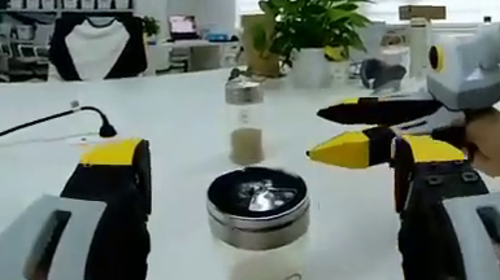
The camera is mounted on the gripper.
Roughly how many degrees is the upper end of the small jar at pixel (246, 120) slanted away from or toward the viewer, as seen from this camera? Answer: 21 deg toward the viewer
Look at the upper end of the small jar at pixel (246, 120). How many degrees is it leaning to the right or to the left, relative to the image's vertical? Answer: 3 deg to the left
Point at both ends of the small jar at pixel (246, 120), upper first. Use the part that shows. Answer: (244, 75) and (248, 165)
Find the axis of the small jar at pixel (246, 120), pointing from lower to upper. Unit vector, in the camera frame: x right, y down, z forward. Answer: x=-0.04, y=-0.91, z=-0.42
